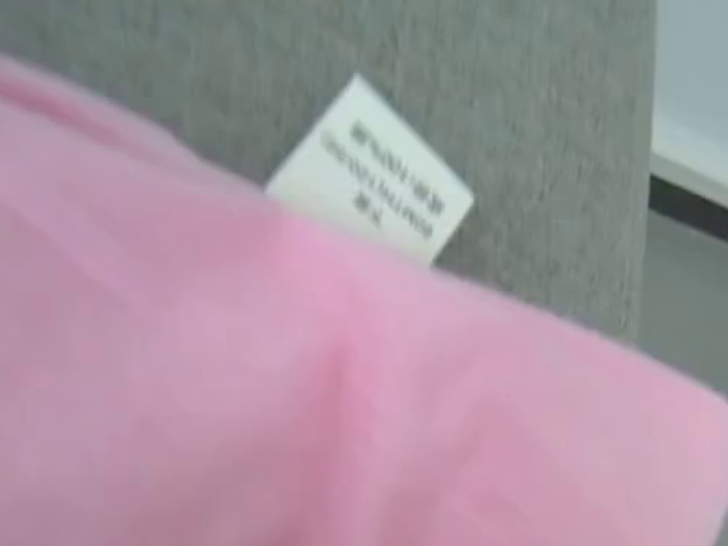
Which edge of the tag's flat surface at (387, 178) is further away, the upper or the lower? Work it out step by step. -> Normal (right, down, forward): [0.36, -0.33, -0.87]
Result: upper
